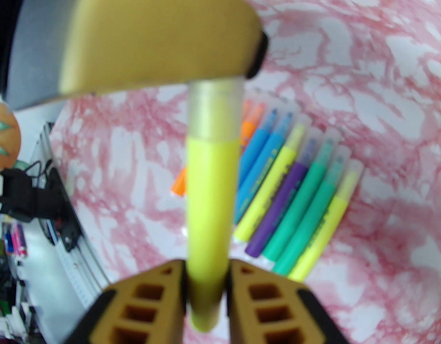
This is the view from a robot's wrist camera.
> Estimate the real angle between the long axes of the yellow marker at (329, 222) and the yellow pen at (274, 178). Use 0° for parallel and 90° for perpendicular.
1°
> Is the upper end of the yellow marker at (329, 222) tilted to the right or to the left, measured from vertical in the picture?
to the right
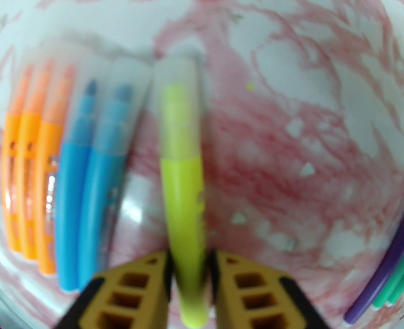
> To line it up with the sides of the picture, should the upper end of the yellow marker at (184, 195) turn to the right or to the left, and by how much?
turn it to the right by 4°
